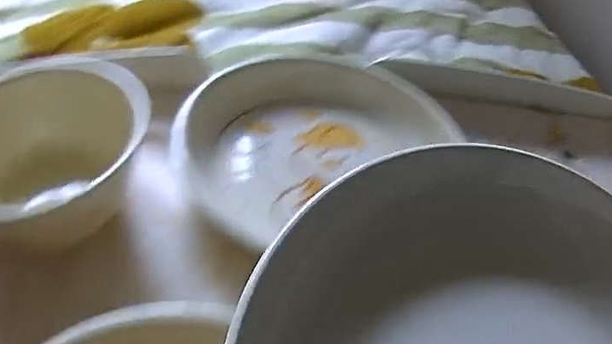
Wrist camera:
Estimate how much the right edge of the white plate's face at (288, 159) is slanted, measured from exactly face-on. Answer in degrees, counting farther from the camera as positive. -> 12
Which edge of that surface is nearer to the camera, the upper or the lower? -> the lower edge
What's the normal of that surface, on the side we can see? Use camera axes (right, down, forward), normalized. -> (0.19, -0.65, -0.74)
